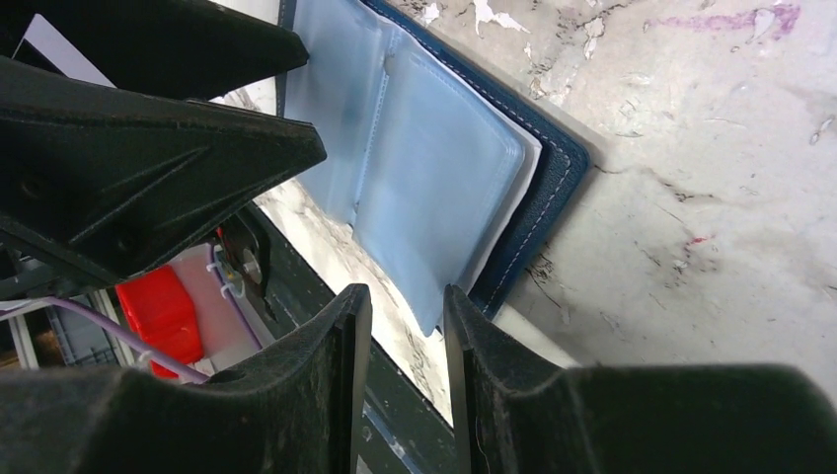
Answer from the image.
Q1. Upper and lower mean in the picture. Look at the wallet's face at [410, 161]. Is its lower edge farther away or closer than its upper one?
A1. Farther away.

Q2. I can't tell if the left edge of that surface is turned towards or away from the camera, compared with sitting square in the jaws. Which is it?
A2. Away.

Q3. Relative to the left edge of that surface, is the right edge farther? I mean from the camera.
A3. No.

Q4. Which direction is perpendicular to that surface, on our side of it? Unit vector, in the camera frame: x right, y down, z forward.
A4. (-0.75, 0.28, -0.60)

